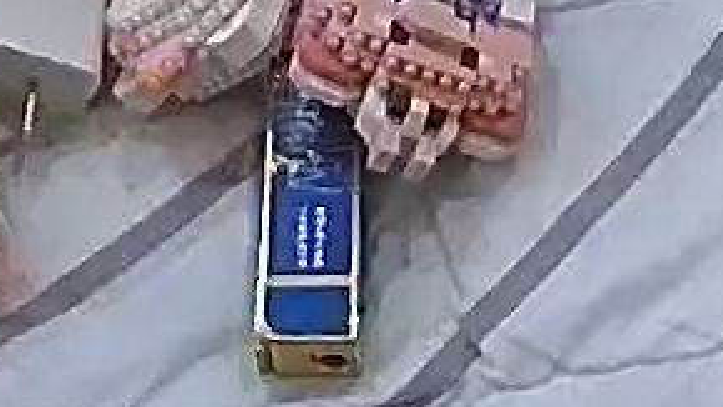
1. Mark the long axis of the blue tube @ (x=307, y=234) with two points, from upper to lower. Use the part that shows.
(x=315, y=87) and (x=299, y=380)
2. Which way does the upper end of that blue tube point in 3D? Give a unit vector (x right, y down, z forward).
(0.02, -0.85, 0.52)
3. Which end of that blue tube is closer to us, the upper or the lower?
The lower end.
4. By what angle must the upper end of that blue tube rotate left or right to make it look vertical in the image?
Turn it 3 deg left.
